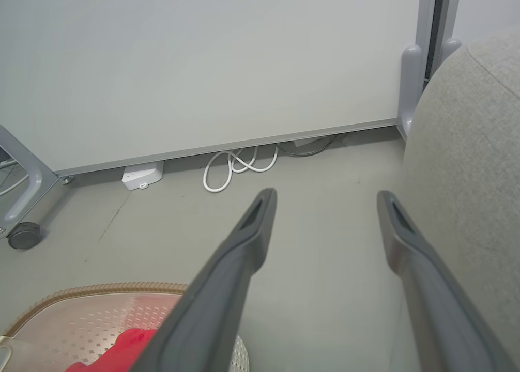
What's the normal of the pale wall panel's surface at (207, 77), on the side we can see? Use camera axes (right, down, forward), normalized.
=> [-0.11, 0.72, -0.69]
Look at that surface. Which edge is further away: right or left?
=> left
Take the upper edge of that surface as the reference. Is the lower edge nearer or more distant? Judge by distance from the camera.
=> more distant
